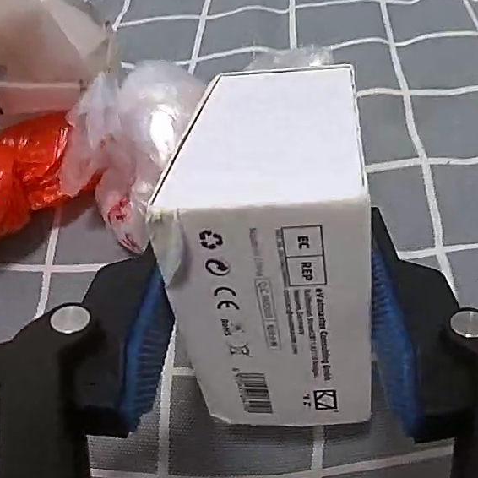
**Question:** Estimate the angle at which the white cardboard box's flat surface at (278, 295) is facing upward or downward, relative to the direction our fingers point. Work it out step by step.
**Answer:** Normal (right, down, forward): [-0.10, 0.59, -0.80]
Fingers: [0.06, -0.51, 0.86]
Result: down by 6°

